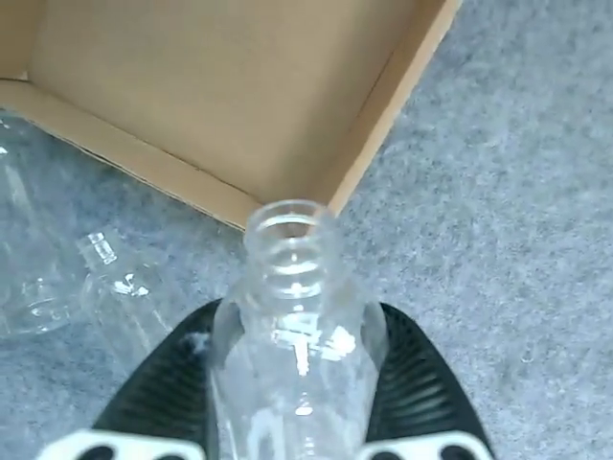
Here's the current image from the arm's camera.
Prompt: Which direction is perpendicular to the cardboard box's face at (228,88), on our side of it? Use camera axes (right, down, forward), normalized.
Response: x=0.01, y=0.30, z=-0.96

